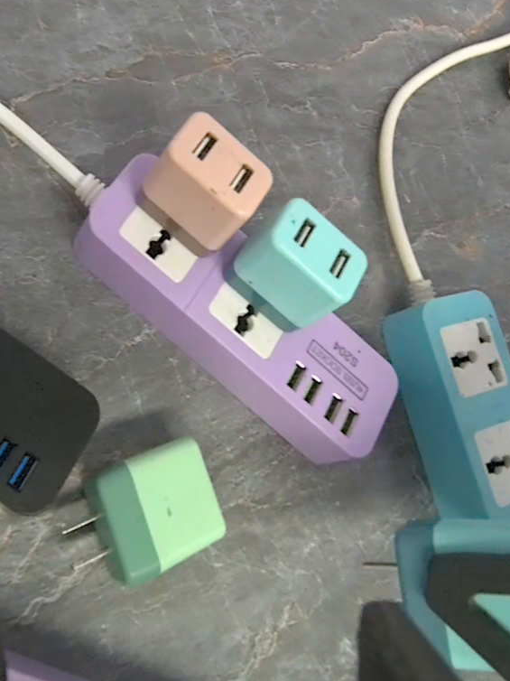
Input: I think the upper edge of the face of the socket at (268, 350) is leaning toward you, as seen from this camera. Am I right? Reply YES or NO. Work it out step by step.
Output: Normal (right, down, forward): (0.46, -0.24, -0.86)
Result: NO
